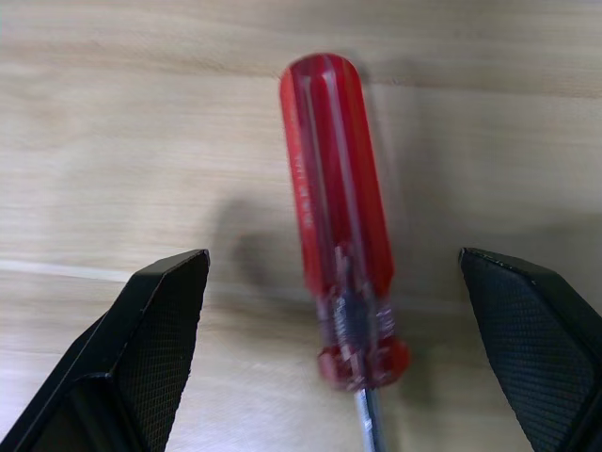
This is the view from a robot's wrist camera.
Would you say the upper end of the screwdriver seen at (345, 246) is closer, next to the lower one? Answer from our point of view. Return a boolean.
false

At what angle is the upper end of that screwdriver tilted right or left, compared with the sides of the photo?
10° left

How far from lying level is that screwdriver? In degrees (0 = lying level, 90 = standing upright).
2°

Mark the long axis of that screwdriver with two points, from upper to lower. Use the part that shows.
(311, 54) and (379, 451)

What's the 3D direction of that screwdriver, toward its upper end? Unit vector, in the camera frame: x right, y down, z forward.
(-0.14, -0.96, 0.22)

